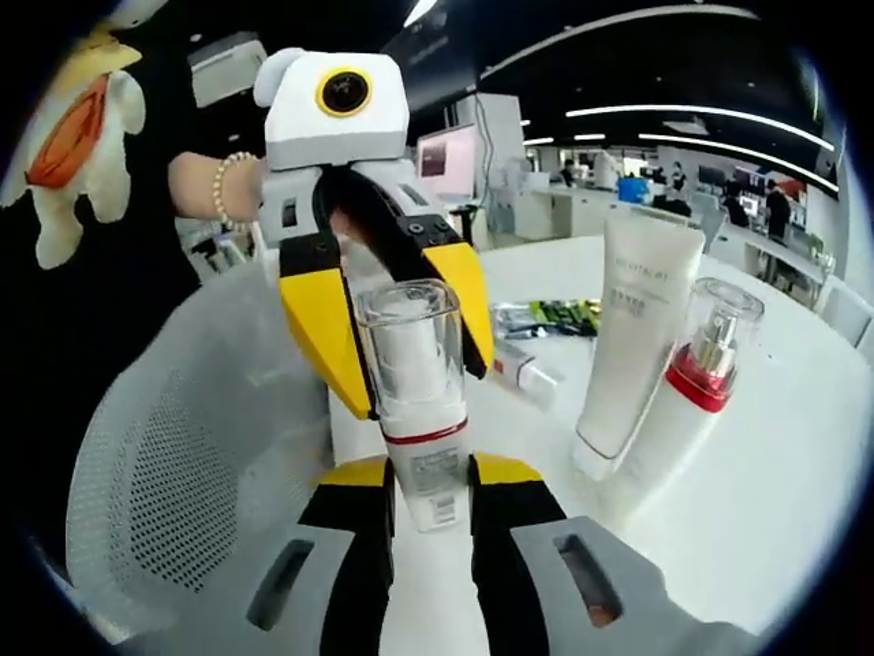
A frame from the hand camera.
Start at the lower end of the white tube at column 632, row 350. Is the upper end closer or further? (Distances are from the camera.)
closer
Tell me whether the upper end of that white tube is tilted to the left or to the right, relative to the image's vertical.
to the right
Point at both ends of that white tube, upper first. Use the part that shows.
column 650, row 217 and column 586, row 476
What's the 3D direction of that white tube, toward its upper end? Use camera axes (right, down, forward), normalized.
[-0.06, -0.91, -0.41]
